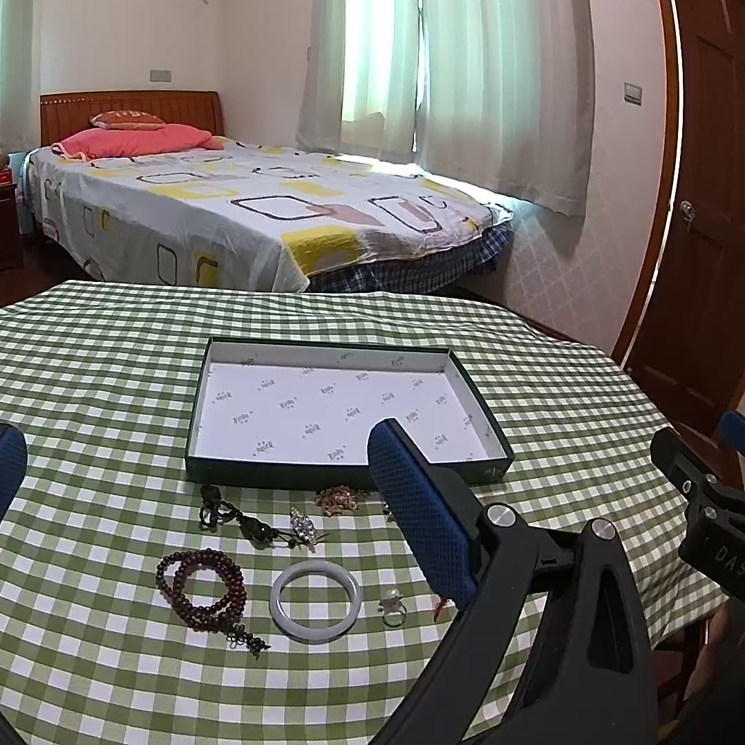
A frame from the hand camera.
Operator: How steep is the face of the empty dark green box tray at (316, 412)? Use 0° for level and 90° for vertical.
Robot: 1°
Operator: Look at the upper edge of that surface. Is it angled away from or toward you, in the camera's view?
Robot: away from me
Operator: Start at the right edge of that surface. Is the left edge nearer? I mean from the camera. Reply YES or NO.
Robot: YES
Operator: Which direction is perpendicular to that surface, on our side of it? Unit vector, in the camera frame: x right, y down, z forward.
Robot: x=0.22, y=-0.81, z=-0.54
